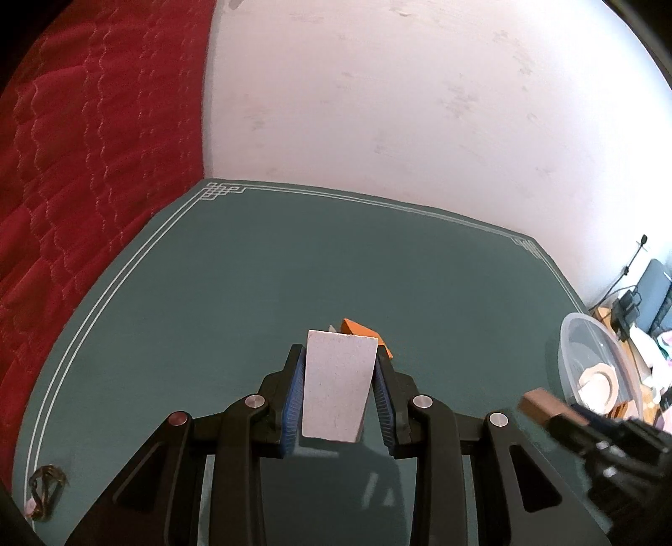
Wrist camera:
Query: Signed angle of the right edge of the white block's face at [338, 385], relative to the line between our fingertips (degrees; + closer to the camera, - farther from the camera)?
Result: 4
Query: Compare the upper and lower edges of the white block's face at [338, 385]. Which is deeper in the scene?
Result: The lower edge.
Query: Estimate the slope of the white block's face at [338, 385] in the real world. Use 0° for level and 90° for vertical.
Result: 56 degrees.
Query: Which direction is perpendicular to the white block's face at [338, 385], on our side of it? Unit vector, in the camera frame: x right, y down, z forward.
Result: x=-0.06, y=0.09, z=-0.99
